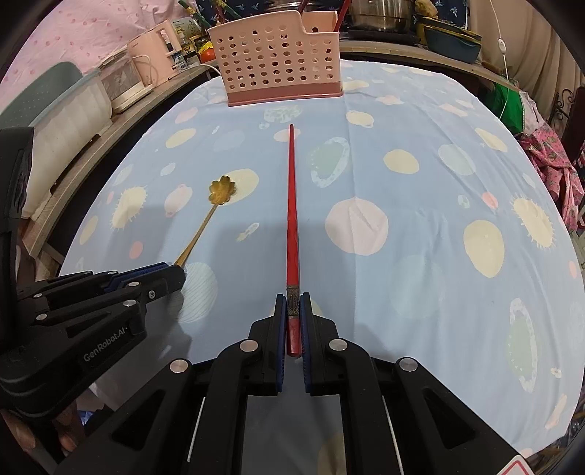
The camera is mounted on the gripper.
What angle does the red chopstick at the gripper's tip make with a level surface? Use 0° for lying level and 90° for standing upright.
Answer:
4°.
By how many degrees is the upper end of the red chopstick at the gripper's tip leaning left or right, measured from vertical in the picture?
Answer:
1° left.
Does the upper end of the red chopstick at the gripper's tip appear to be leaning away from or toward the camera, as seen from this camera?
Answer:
Away.
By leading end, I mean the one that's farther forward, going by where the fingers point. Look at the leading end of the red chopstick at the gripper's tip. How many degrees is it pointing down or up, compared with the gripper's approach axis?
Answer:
39° up.
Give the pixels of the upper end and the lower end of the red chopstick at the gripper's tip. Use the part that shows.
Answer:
(291, 124) and (293, 356)
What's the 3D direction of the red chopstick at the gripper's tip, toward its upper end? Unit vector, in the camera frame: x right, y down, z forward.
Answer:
(-0.01, -0.79, 0.61)
